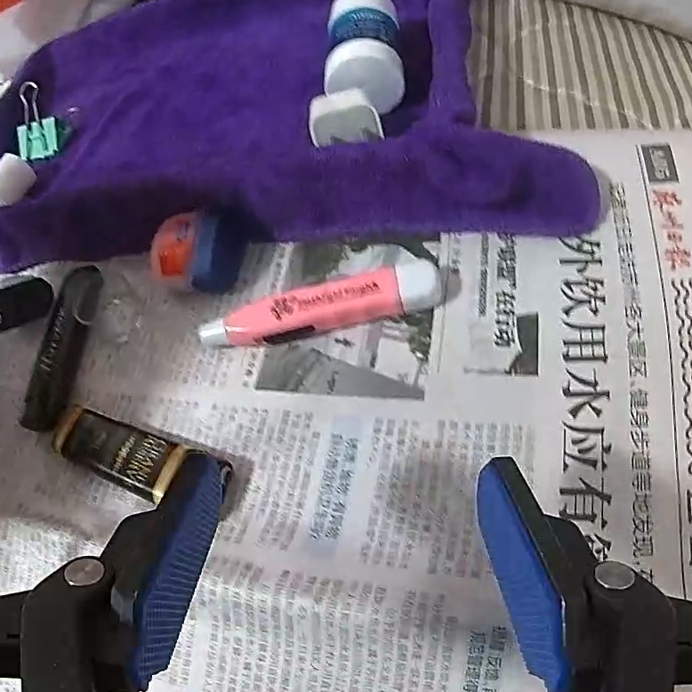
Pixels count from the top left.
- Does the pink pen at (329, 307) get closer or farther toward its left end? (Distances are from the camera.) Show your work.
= Ends: left (200, 338); right (459, 278)
Axis, right to left (right, down, forward): x=-0.96, y=0.21, z=0.17
Result: farther
